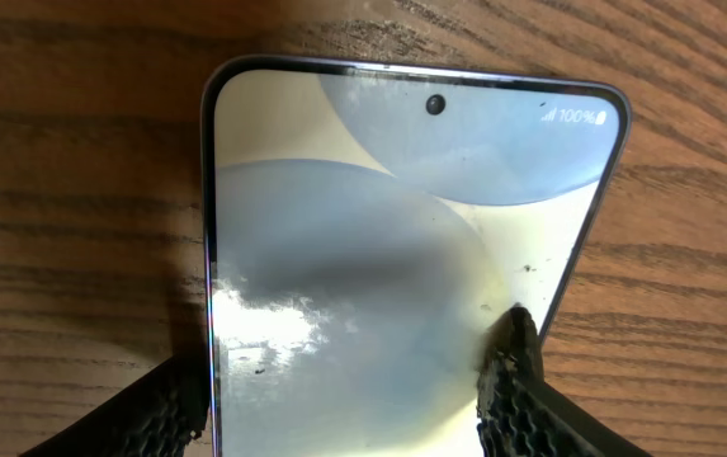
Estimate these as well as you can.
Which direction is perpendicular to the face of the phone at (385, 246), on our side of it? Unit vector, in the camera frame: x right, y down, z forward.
(0.22, 0.41, -0.89)
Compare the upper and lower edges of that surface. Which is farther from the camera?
Lower.
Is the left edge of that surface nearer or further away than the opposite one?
Nearer.
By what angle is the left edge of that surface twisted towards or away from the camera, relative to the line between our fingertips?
8° towards.
